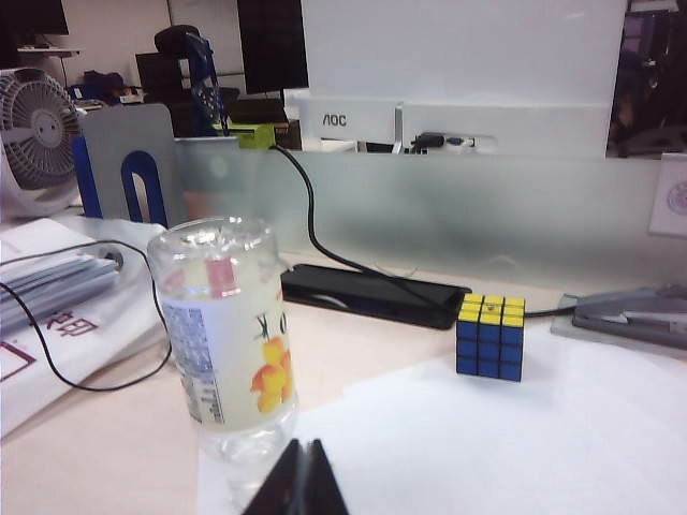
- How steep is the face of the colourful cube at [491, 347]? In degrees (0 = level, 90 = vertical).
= 86 degrees
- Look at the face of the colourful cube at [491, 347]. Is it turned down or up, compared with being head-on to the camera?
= down
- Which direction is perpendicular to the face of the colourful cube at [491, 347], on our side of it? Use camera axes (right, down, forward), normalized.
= [-0.35, 0.33, -0.87]
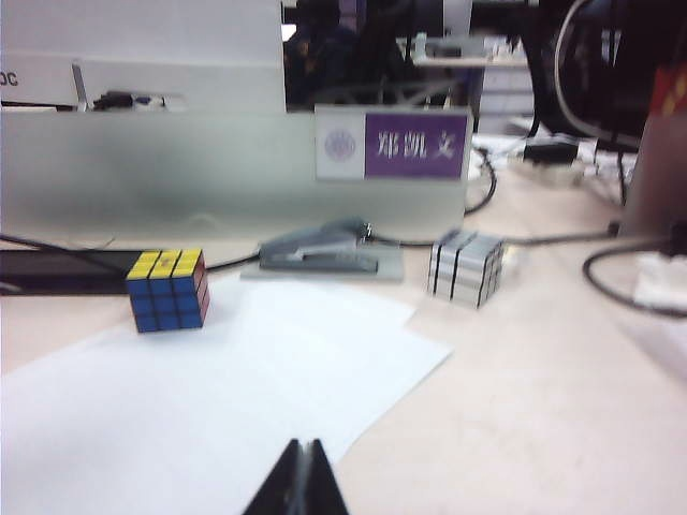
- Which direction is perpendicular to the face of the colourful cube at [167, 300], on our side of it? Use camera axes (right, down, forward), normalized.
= [0.11, 0.40, -0.91]
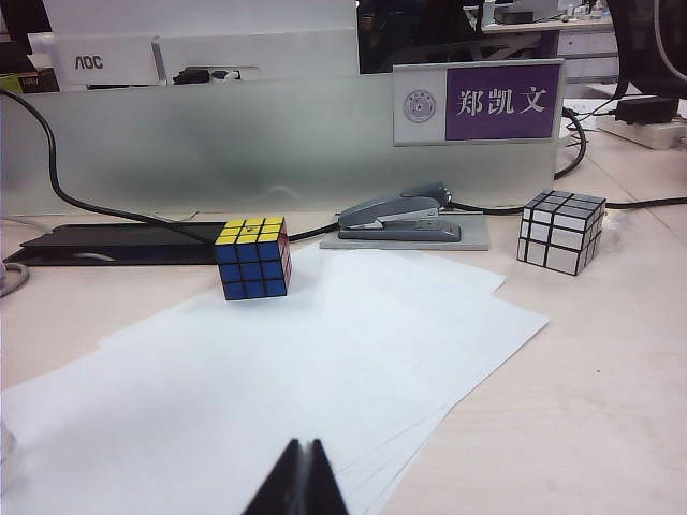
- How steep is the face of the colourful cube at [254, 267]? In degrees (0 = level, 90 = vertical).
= 89 degrees
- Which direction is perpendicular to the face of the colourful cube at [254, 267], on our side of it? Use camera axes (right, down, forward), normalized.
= [0.00, 0.44, -0.90]
